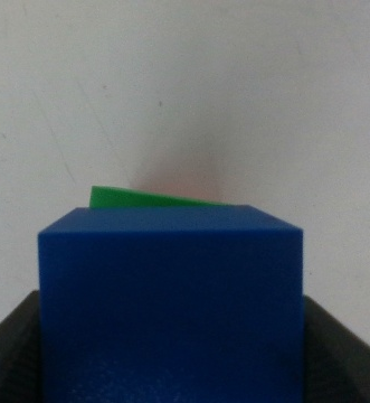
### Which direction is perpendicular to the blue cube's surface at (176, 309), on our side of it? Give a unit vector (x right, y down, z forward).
(0.11, 0.01, -0.99)

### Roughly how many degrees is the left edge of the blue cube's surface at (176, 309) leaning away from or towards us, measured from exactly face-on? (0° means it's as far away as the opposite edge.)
towards by 5 degrees

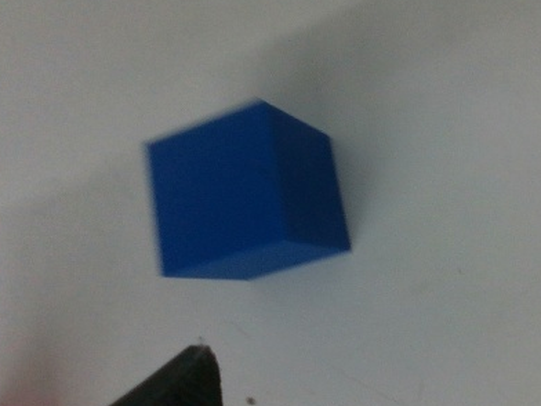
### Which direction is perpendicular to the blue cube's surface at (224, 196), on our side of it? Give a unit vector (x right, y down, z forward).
(-0.51, -0.21, -0.83)

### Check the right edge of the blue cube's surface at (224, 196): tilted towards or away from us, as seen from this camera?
towards

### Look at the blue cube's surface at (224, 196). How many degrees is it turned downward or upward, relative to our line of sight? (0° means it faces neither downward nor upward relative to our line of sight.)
up by 15 degrees

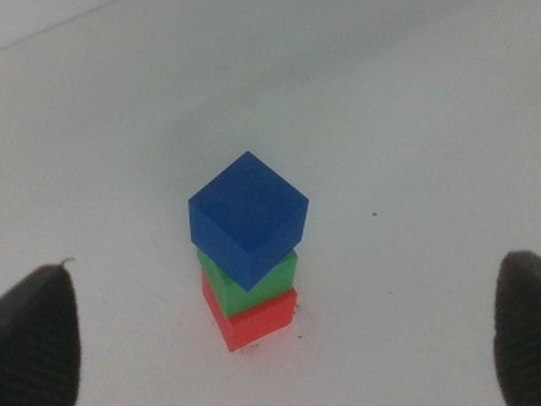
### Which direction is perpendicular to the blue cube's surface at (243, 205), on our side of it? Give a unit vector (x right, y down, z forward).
(0.02, -0.43, -0.90)

